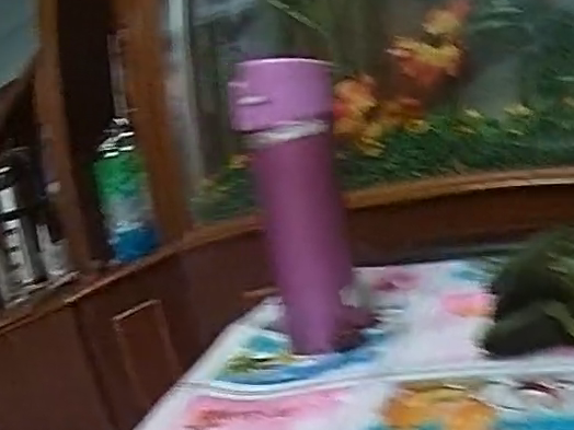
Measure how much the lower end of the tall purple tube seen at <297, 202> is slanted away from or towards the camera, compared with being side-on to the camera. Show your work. Ends: lower <332, 352>; upper <272, 53>
Axis, upper to lower (right, down, forward): (0.26, 0.95, 0.14)
Result: Away by 8°
